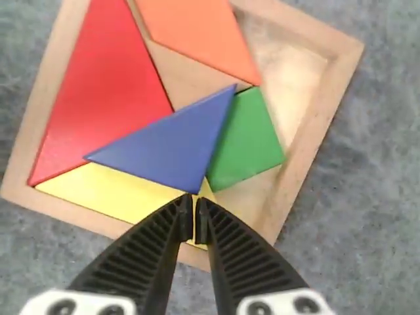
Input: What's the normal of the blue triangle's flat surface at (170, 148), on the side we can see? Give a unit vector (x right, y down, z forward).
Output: x=0.01, y=0.11, z=-0.99
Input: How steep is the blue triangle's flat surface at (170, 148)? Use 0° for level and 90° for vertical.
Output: 5 degrees
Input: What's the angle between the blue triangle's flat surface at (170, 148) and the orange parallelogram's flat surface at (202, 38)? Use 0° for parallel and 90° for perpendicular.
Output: 4 degrees
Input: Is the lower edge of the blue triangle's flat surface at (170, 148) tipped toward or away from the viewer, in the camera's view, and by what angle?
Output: away by 4 degrees
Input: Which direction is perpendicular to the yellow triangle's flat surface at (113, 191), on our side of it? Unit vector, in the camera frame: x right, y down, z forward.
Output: x=0.05, y=0.12, z=-0.99
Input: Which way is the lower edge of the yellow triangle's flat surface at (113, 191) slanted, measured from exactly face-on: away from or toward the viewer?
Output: away
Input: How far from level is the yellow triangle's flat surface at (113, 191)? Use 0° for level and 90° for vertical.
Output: 3 degrees
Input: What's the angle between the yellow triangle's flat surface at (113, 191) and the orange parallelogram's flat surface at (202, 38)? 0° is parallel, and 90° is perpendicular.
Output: 3 degrees
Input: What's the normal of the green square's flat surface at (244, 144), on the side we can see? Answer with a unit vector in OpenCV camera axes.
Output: x=0.06, y=0.14, z=-0.99
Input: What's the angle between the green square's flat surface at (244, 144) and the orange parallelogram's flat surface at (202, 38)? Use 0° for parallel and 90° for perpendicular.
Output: 1 degree
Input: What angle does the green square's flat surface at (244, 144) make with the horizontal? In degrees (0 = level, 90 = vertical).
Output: 2 degrees
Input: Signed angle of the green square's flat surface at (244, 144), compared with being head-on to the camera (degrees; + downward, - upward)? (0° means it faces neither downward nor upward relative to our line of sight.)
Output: 6
